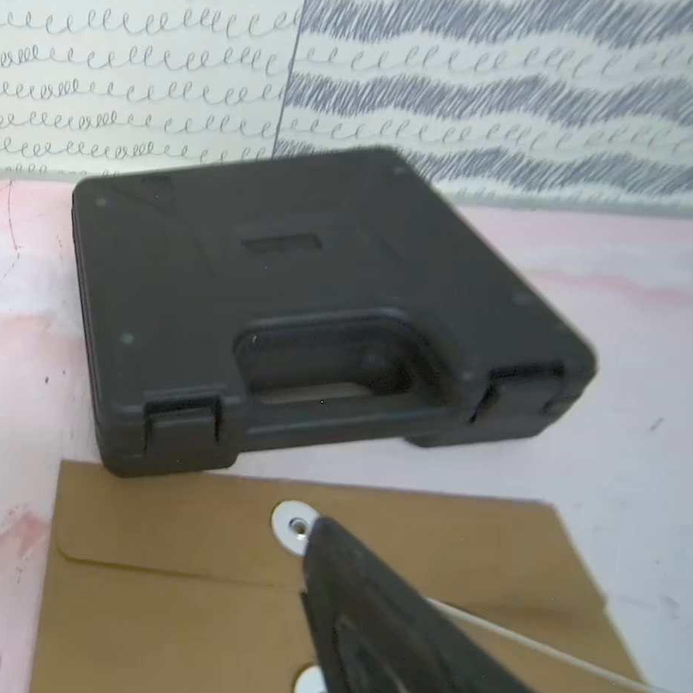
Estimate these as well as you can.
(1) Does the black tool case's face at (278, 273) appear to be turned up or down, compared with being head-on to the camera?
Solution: Up
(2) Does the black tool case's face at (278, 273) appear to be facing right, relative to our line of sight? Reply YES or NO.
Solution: YES
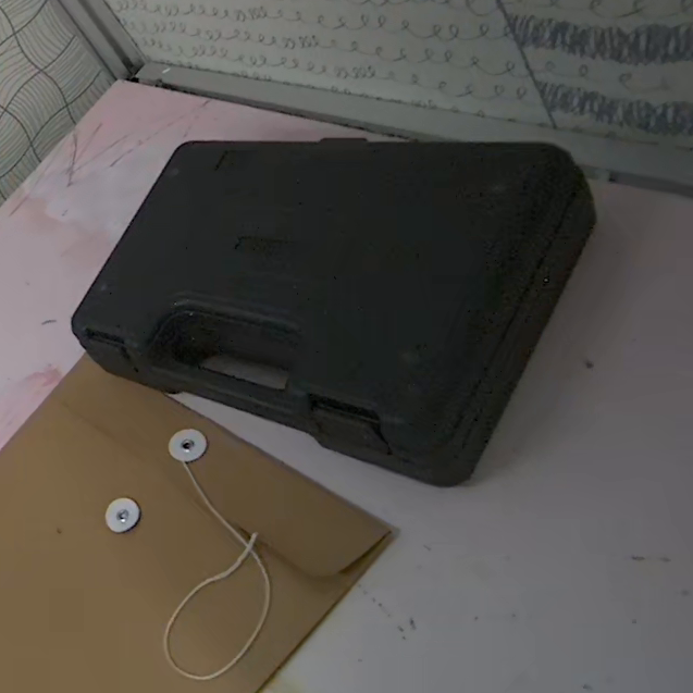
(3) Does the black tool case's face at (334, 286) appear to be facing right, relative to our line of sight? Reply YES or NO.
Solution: NO
